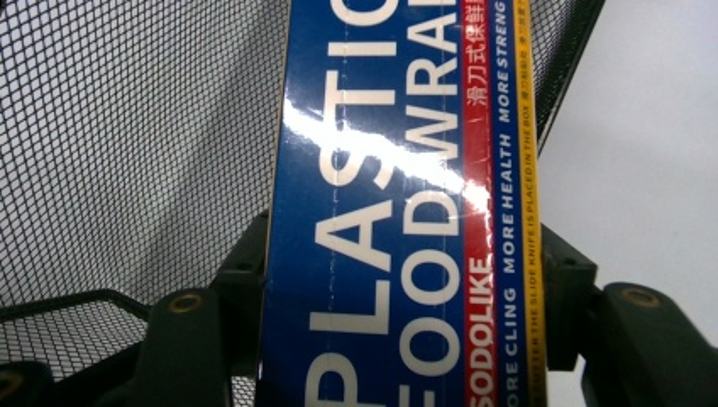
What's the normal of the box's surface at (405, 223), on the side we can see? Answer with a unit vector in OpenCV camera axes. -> (-0.09, -0.19, -0.98)
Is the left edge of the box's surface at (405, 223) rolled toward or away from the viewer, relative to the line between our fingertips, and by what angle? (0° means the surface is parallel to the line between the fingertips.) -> Away by 5°.
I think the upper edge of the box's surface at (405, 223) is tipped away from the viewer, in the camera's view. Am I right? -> Yes.
